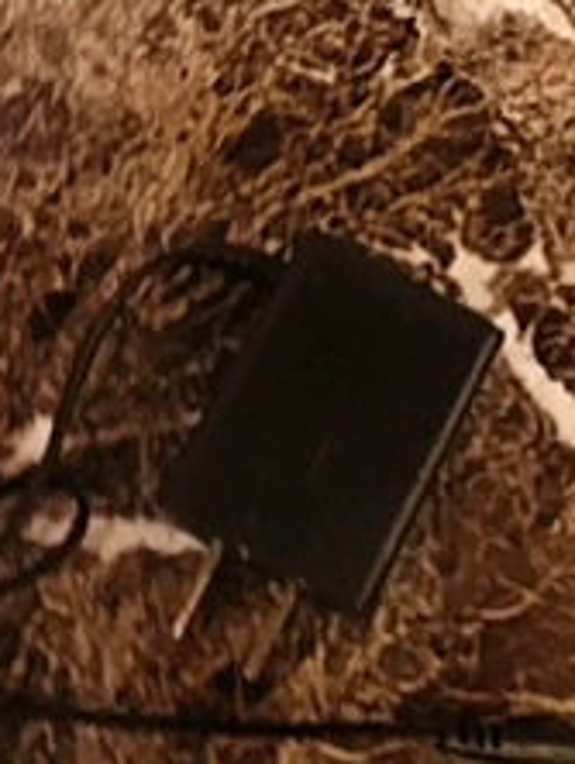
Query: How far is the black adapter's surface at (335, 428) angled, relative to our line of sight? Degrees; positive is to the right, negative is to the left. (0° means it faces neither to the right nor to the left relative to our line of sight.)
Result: 7
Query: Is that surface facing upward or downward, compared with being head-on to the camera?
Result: Up.
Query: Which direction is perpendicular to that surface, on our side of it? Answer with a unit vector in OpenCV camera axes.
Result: [0.08, -0.20, -0.98]
